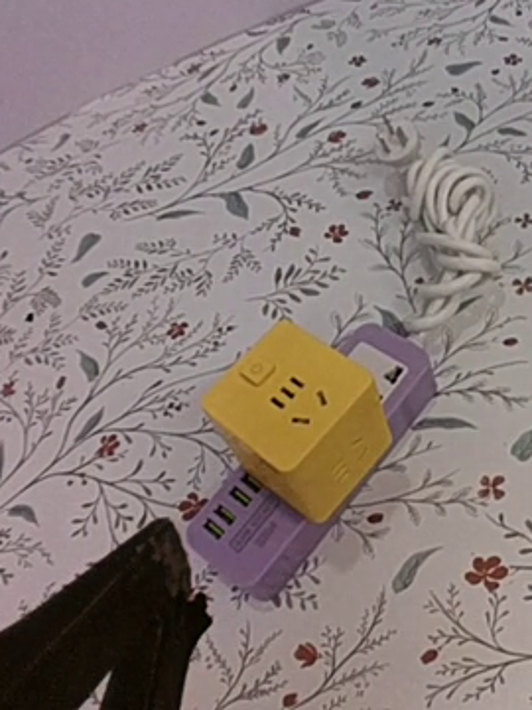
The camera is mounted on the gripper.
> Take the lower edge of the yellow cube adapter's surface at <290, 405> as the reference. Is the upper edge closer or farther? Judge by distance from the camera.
Farther.
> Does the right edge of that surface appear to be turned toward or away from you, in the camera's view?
Toward me.
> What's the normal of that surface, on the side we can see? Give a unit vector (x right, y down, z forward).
[-0.27, -0.57, -0.78]
